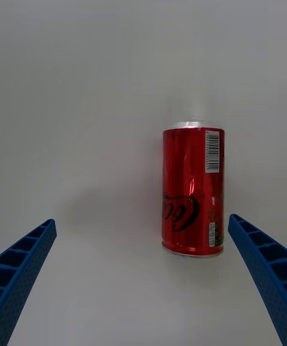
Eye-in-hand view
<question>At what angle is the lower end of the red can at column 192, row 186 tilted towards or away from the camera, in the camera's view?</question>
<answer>away from the camera by 6 degrees</answer>
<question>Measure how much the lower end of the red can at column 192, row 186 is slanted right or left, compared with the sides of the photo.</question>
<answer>left by 1 degree</answer>
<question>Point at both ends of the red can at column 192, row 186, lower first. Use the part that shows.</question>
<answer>column 191, row 255 and column 193, row 122</answer>
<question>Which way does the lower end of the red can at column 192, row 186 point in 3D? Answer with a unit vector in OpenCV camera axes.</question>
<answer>[-0.02, 1.00, 0.05]</answer>
